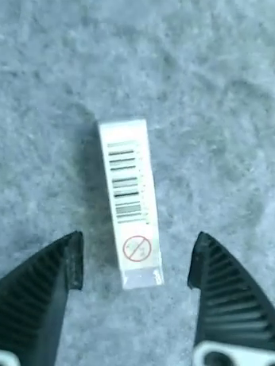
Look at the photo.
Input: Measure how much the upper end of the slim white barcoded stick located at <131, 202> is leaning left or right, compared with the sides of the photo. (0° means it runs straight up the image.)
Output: left by 7°
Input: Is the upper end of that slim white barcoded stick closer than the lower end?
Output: yes
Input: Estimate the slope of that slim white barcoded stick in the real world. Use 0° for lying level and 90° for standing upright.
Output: 0°
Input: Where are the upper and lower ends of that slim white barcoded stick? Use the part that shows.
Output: <120, 120> and <142, 287>
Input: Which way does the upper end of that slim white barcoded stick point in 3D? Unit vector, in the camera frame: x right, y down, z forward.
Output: x=-0.11, y=-0.95, z=-0.29
